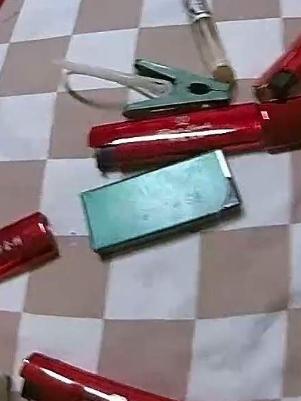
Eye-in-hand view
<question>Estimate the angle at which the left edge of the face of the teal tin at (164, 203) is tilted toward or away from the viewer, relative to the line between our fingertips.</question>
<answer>9 degrees away from the viewer.</answer>
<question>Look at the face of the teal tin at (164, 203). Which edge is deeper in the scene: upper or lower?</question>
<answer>The upper edge.</answer>
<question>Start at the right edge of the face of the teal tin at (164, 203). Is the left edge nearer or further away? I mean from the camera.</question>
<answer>Further away.</answer>
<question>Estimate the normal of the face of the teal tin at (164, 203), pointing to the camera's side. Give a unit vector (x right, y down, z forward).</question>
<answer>[-0.17, -0.24, -0.96]</answer>
